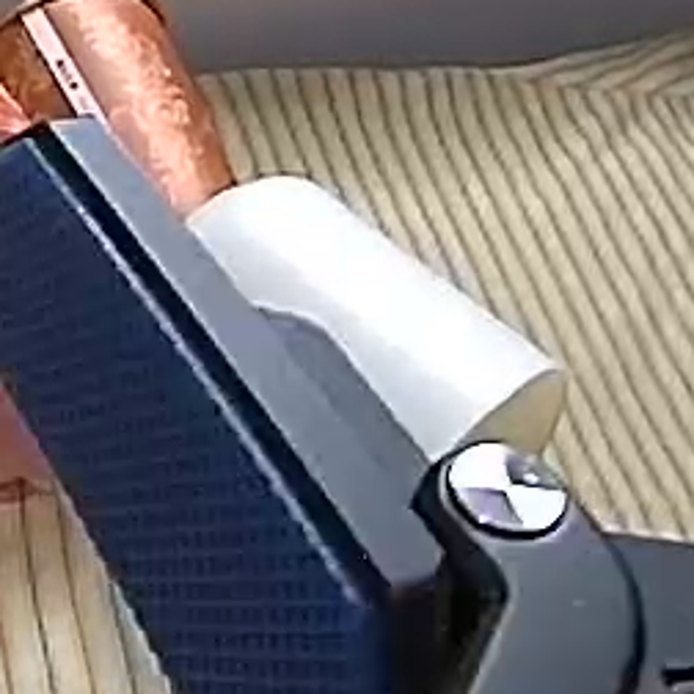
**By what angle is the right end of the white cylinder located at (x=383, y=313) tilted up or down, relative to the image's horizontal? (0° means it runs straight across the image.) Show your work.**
Ends: right (x=547, y=441); left (x=215, y=185)
Result: Down by 38 degrees.

